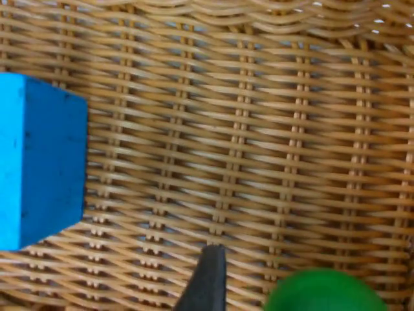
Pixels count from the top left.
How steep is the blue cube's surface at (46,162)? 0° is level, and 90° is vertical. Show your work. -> Normal (right, down, forward): (1.00, 0.05, -0.06)
Up: (-0.05, -0.01, -1.00)
Result: 89 deg.
